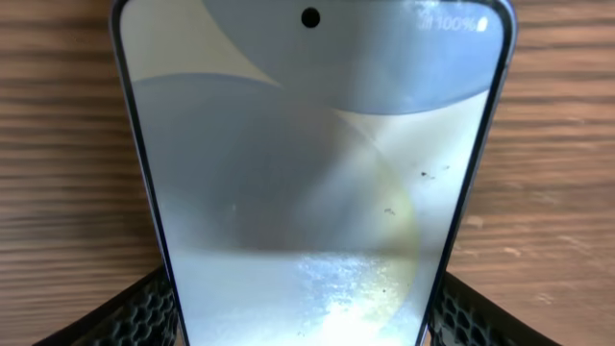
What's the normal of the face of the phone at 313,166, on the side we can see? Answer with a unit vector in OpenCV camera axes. x=-0.02, y=0.44, z=-0.90
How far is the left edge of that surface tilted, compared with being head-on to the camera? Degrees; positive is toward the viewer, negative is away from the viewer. 0
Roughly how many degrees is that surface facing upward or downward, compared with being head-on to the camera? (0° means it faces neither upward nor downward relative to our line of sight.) 25 degrees down
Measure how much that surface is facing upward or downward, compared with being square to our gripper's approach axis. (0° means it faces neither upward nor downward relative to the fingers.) 0 degrees
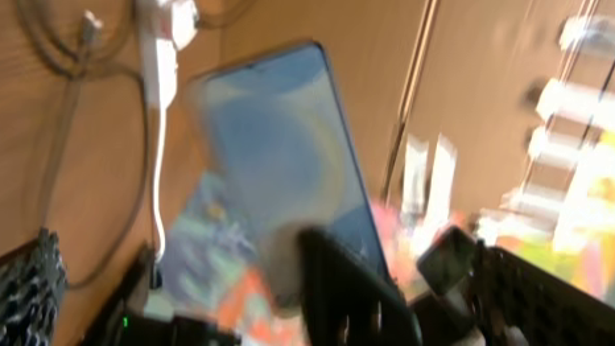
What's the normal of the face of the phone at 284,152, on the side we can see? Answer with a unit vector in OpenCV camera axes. x=0.20, y=0.31, z=-0.93
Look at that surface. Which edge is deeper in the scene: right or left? right
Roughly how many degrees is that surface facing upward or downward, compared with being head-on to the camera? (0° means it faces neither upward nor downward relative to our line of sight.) 15 degrees down
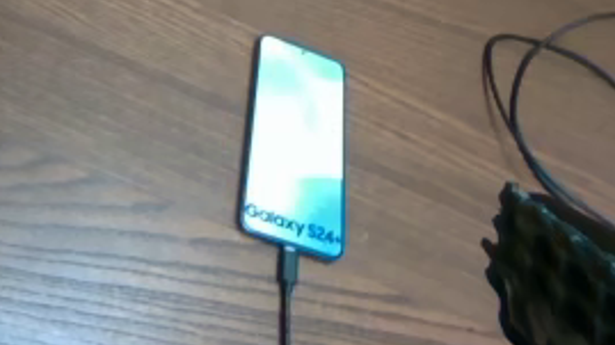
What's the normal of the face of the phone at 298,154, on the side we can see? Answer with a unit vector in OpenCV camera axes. x=0.50, y=-0.36, z=-0.78
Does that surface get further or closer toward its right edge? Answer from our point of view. further
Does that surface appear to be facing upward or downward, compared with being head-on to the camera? up
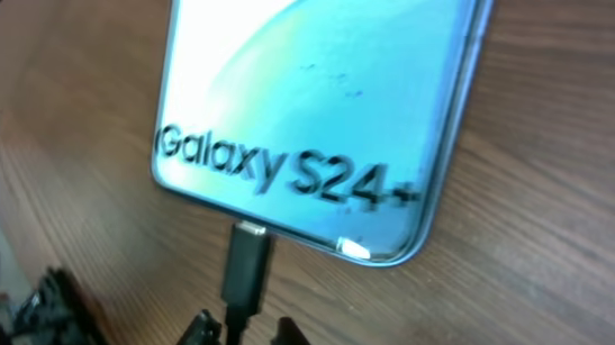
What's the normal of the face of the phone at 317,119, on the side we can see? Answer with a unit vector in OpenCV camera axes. x=-0.44, y=-0.06, z=-0.90
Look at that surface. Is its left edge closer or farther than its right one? farther
